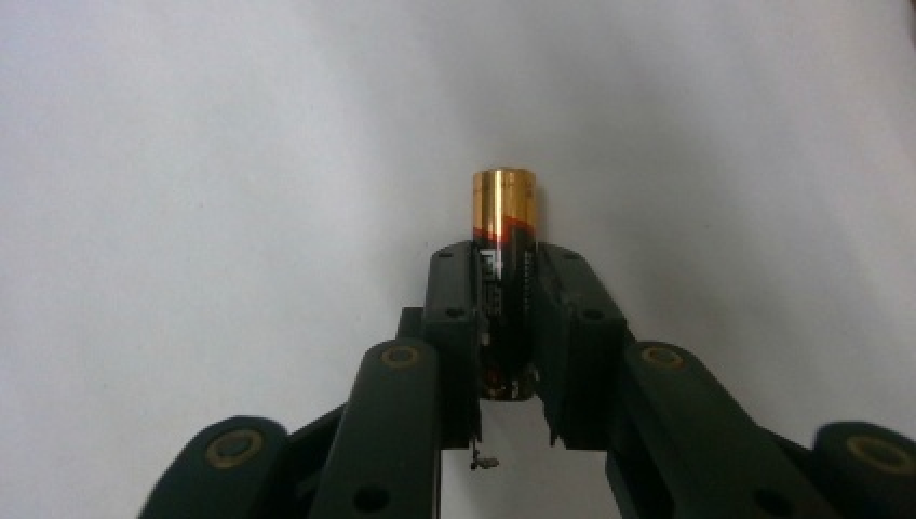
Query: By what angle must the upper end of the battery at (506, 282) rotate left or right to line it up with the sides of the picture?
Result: turn it right by 1°
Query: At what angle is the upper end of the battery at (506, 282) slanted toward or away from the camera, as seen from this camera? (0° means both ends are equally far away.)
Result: away from the camera by 1°
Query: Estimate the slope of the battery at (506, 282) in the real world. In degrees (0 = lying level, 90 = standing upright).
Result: 2°
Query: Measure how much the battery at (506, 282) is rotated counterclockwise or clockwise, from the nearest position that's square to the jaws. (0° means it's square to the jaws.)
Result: counterclockwise by 1°
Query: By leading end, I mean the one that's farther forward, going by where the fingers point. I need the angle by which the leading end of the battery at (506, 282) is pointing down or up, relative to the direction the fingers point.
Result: up by 68°
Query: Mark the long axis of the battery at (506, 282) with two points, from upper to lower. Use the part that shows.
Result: (503, 169) and (509, 399)
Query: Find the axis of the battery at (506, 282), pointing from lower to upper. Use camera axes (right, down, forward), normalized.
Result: [-0.02, -1.00, 0.07]
